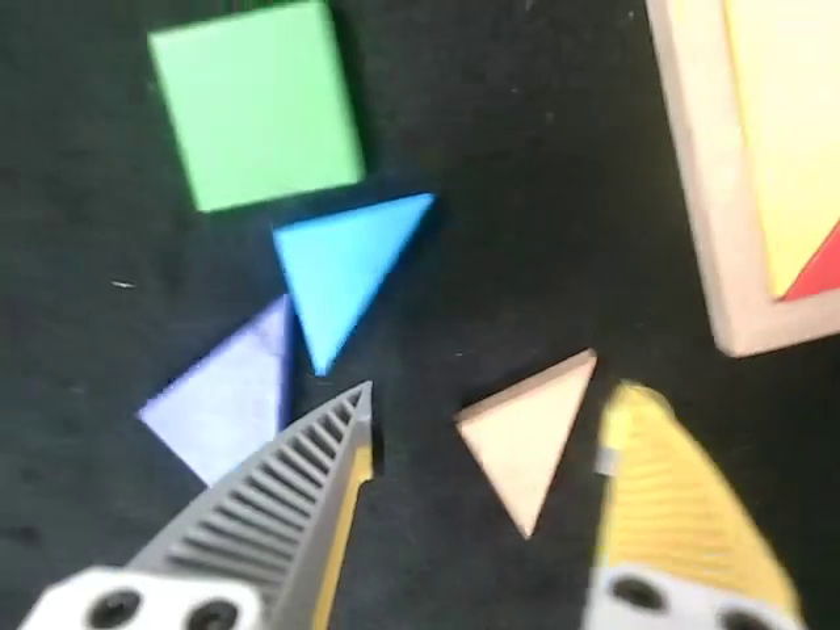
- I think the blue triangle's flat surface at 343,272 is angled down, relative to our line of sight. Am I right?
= Yes
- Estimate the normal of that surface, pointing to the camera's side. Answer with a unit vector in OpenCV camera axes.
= x=-0.02, y=0.31, z=-0.95
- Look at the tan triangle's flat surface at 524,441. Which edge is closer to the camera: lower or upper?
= Upper
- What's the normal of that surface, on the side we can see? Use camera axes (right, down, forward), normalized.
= x=-0.02, y=0.33, z=-0.94
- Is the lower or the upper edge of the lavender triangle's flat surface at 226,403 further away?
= Lower
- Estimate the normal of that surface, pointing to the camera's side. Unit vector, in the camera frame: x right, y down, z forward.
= x=-0.03, y=0.30, z=-0.95
